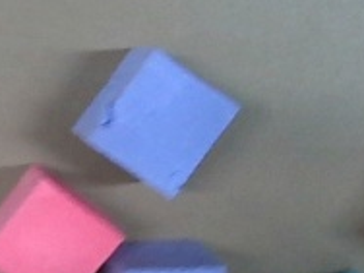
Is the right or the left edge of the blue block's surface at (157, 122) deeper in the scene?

right

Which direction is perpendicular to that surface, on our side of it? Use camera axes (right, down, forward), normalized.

[0.25, 0.14, -0.96]

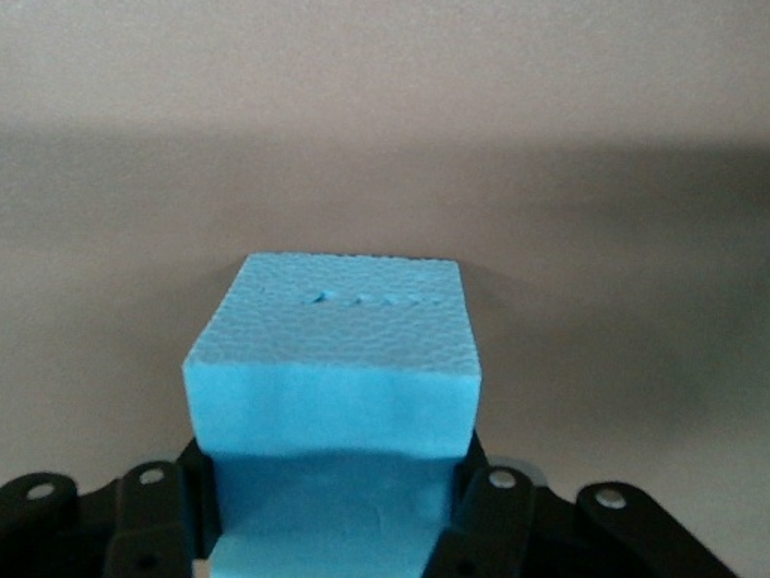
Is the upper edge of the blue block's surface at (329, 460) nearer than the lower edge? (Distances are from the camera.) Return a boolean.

true

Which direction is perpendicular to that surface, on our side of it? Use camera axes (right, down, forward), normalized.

[0.01, 0.45, -0.89]

